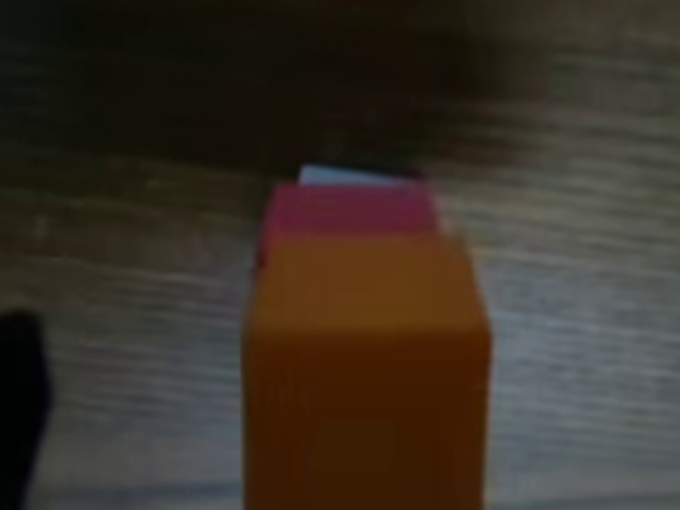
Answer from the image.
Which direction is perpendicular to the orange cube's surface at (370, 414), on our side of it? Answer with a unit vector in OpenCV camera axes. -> (-0.04, 0.31, -0.95)
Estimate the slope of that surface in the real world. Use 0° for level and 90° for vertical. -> 5 deg
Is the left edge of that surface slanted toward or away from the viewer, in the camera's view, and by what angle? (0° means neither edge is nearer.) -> 0 deg
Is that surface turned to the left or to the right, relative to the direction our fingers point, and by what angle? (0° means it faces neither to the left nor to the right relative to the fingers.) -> To the right by 5 deg
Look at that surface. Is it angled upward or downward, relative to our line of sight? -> Downward
